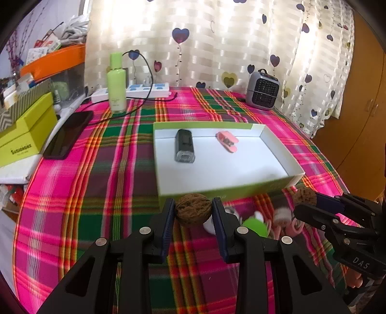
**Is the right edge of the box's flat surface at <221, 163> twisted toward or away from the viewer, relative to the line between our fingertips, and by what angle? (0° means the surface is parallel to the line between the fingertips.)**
away by 7 degrees

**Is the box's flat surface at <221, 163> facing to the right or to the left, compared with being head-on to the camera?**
right

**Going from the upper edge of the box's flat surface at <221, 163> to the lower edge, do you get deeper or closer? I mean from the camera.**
closer

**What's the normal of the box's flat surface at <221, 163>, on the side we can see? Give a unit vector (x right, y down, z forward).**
x=0.13, y=-0.72, z=-0.69

